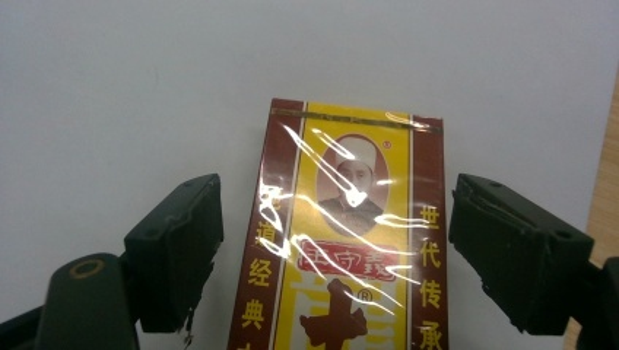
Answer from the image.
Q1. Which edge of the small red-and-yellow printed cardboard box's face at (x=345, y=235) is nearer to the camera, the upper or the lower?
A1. the lower edge

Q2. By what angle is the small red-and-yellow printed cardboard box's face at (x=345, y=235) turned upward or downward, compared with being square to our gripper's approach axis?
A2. upward by 37°

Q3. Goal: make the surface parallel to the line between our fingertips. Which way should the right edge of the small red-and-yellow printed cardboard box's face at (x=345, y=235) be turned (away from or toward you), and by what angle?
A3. turn it toward me by 1°

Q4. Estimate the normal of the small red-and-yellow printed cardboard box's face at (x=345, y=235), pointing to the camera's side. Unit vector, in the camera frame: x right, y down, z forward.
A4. (0.03, -0.32, -0.95)

